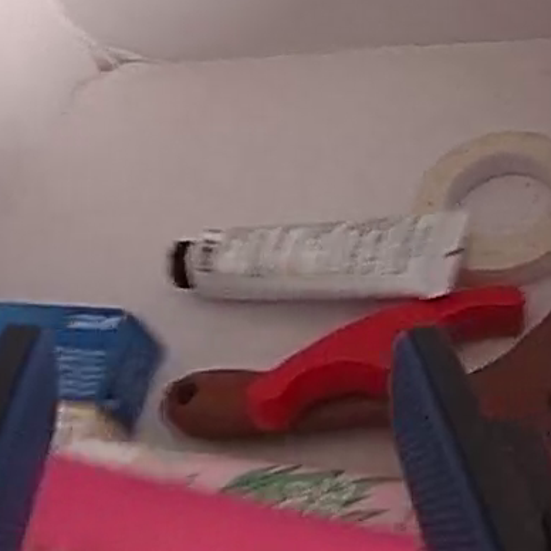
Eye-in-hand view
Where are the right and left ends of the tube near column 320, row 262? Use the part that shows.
column 471, row 255 and column 169, row 266
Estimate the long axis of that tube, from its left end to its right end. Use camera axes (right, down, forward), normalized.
(0.89, -0.02, -0.45)
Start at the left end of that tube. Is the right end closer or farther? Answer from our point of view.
Closer.
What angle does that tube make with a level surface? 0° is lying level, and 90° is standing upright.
1°.
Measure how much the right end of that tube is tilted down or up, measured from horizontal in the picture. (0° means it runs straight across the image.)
Up by 2°.
